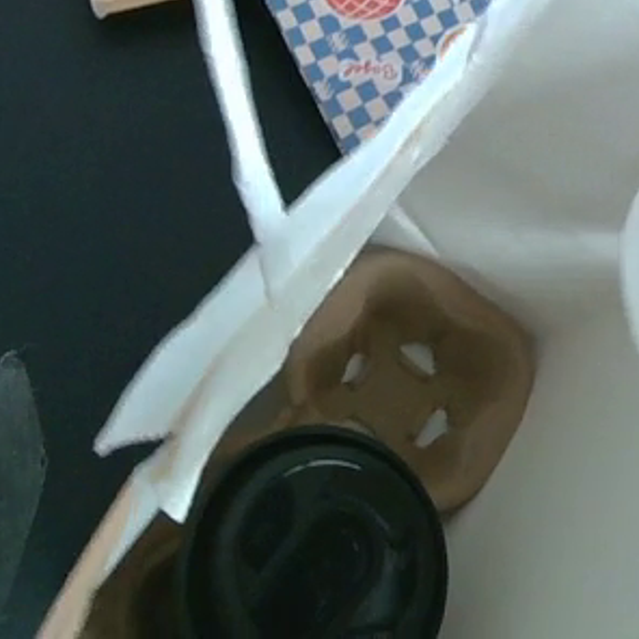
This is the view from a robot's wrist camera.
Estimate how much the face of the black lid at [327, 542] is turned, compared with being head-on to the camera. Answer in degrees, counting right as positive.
11
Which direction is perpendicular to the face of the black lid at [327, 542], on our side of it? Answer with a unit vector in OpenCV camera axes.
x=0.19, y=-0.32, z=-0.93
